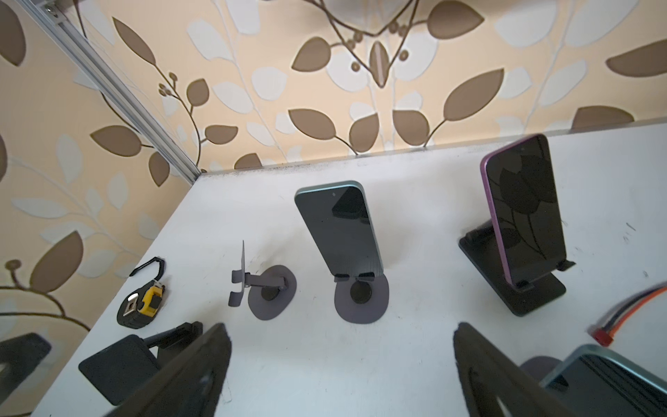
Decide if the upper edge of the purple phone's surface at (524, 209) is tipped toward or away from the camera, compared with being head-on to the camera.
Toward the camera.

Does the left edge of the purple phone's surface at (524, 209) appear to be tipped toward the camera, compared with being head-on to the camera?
Yes.

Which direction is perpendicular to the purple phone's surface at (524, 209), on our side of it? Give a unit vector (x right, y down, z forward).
(0.10, 0.22, -0.97)

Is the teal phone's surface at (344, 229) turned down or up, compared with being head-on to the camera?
Down.

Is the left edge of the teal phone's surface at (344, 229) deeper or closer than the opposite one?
Deeper.

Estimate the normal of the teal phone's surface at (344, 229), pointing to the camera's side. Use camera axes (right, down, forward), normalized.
(-0.13, 0.70, -0.70)

